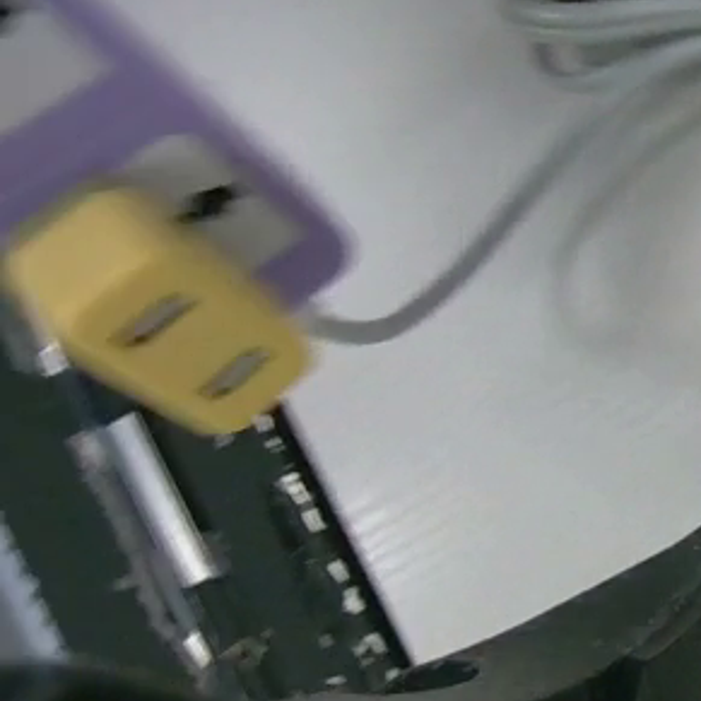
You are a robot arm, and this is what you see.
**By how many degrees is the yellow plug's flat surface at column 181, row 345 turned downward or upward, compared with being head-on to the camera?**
23° downward

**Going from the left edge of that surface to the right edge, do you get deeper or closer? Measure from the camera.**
deeper

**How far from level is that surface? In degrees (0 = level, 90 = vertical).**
62°

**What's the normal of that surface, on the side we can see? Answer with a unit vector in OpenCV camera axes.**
x=0.27, y=0.38, z=-0.88

